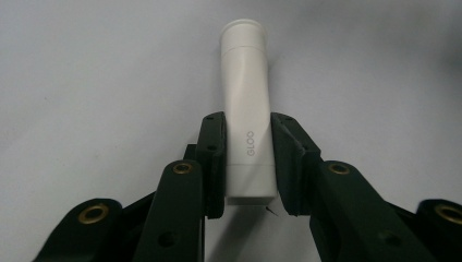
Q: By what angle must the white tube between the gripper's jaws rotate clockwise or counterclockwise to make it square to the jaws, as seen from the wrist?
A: turn it 2° clockwise
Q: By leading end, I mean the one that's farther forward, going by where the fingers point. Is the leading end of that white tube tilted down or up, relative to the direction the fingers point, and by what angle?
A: 54° up
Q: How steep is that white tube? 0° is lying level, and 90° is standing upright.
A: 11°
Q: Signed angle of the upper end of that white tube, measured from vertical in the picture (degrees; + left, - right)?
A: 4
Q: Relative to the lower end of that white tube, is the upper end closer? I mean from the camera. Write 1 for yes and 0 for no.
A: 0
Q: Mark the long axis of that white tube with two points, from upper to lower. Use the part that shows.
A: x=241, y=19 and x=253, y=205
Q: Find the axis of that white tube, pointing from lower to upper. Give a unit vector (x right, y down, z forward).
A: x=-0.03, y=-0.95, z=0.32
